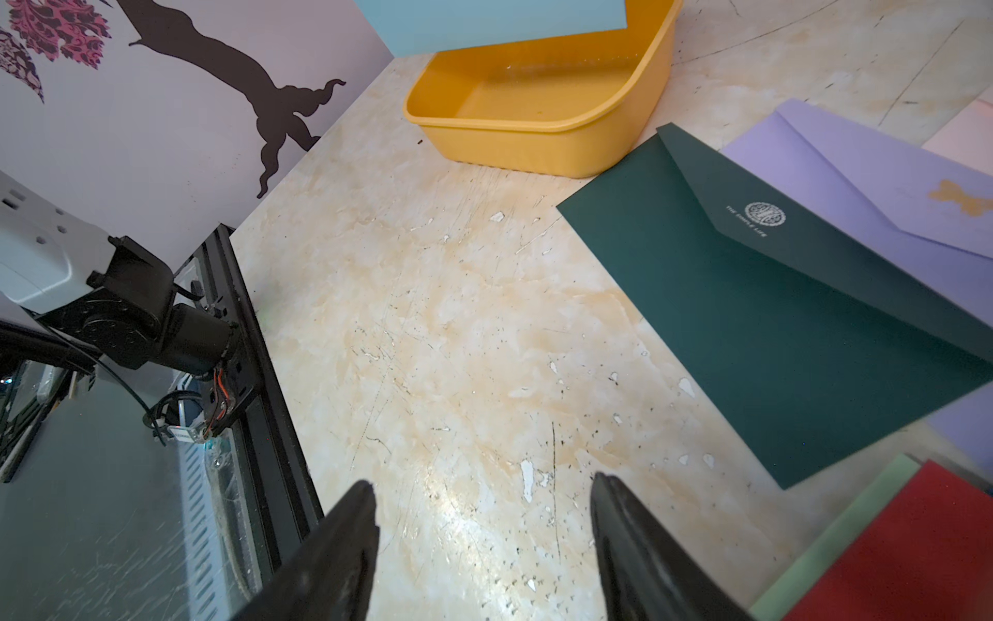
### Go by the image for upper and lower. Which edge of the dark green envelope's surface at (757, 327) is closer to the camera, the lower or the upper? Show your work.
Normal (right, down, forward): x=-0.40, y=-0.45, z=-0.80
Result: Lower

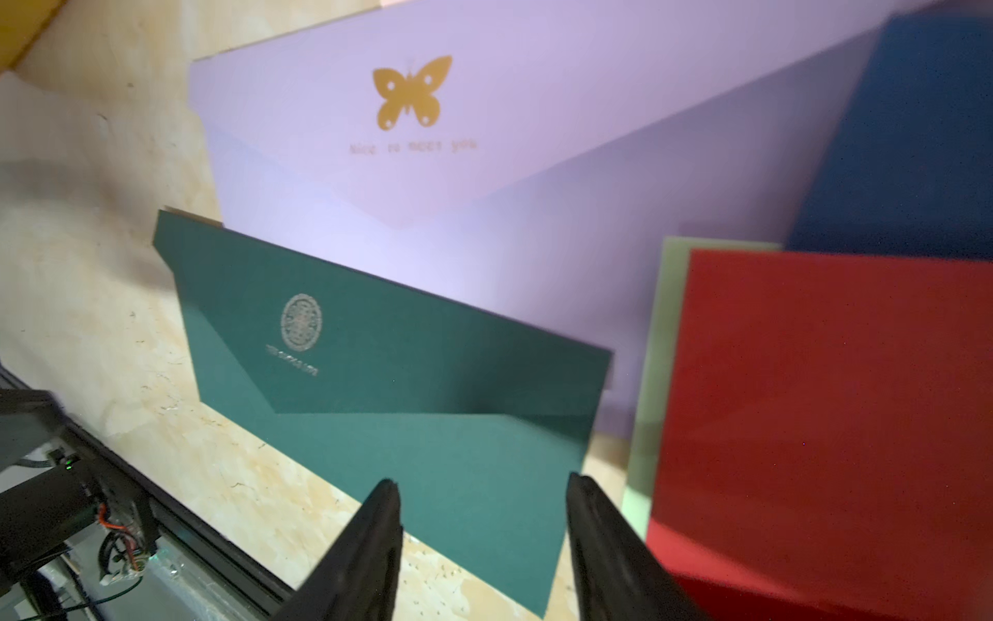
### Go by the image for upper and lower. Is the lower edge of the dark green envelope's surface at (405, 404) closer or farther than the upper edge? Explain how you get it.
Normal (right, down, forward): x=-0.40, y=0.30, z=-0.87
Result: Farther

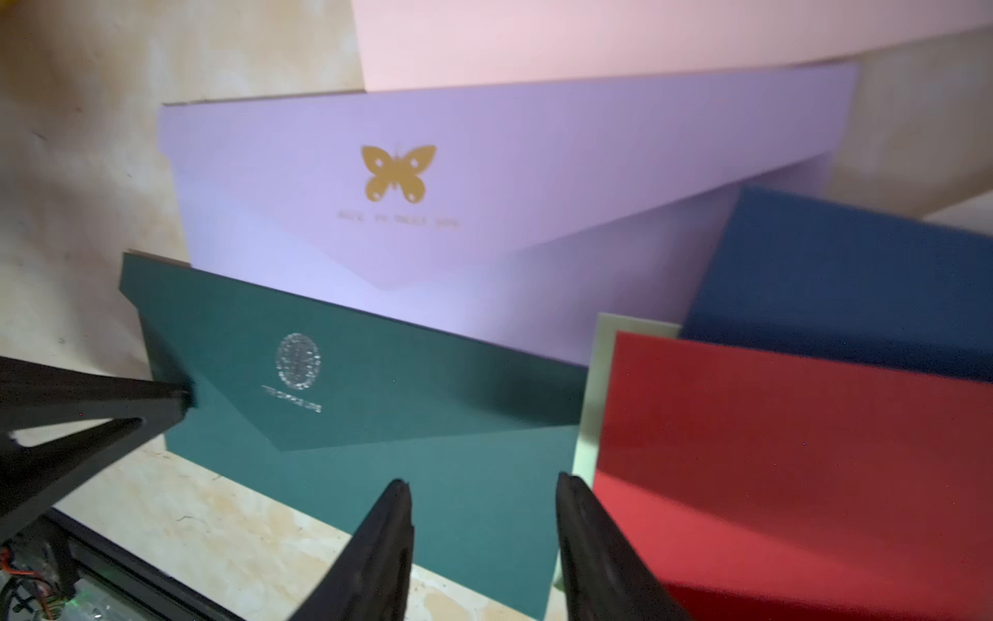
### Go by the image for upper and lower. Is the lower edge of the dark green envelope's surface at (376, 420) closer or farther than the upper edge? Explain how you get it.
Normal (right, down, forward): x=-0.28, y=0.29, z=-0.92
Result: Farther

